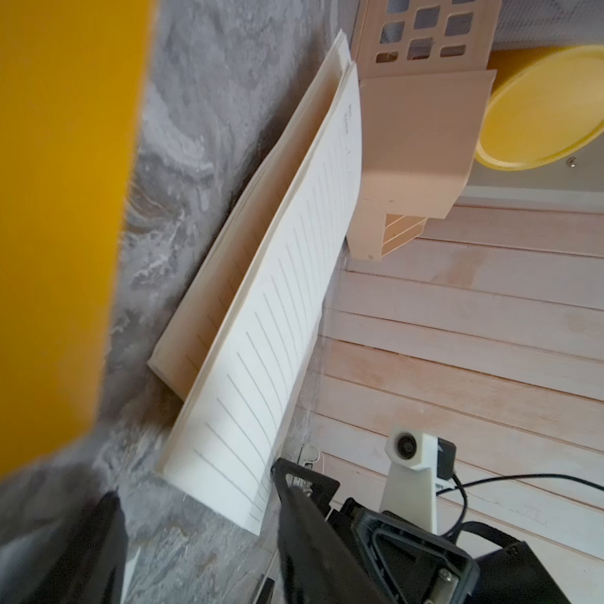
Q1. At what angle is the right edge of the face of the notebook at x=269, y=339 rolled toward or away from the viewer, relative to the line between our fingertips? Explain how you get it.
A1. Normal (right, down, forward): x=0.94, y=0.19, z=-0.27
Line between the fingertips: x=0.96, y=0.00, z=0.28
Result: 56° away

